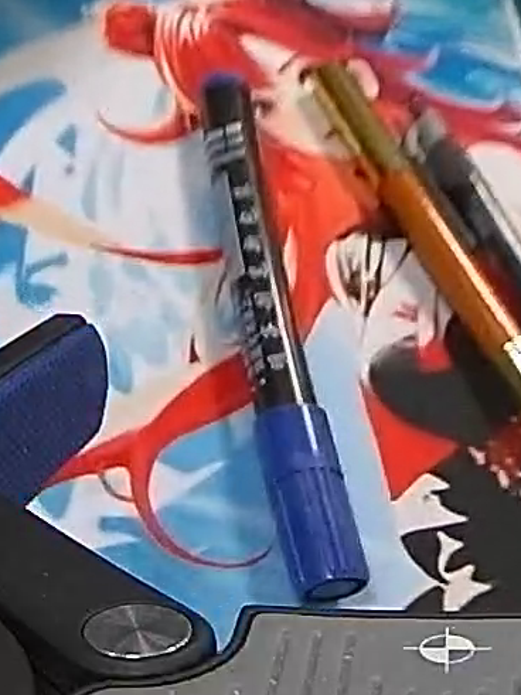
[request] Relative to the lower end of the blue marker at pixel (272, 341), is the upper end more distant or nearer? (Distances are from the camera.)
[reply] More distant
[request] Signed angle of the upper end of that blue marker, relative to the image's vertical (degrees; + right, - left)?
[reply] -12
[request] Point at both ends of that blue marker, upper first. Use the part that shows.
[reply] (220, 75) and (334, 603)
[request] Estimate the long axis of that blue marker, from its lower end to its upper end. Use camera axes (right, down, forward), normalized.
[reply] (-0.16, -0.82, 0.55)
